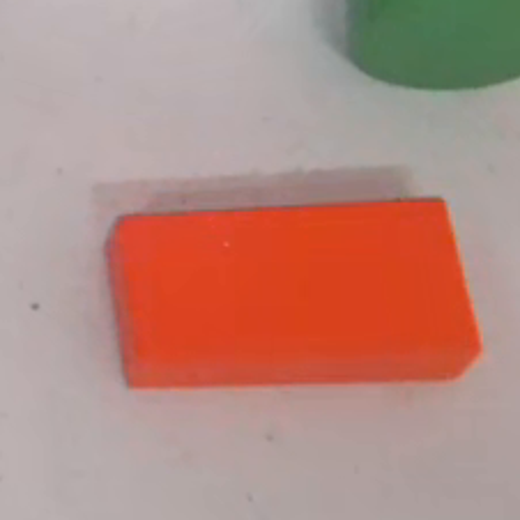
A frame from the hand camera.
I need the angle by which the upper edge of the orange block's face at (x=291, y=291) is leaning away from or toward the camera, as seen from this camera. Away from the camera by 18°.
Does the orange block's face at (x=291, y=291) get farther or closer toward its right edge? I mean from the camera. Farther.
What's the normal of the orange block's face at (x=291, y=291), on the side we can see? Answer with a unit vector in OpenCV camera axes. x=0.22, y=-0.31, z=-0.92
